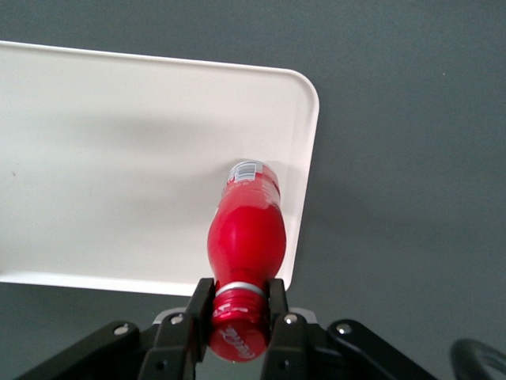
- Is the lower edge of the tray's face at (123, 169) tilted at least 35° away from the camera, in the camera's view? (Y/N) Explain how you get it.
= Normal (right, down, forward): x=0.00, y=0.38, z=-0.93
Result: N
